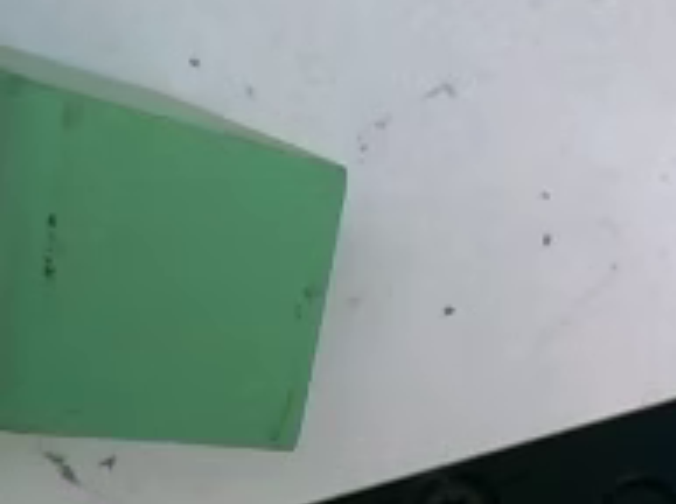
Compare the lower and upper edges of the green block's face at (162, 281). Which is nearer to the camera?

Upper.

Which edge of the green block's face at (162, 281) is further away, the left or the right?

Right.

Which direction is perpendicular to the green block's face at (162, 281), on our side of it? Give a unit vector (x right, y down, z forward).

[0.56, 0.27, -0.78]

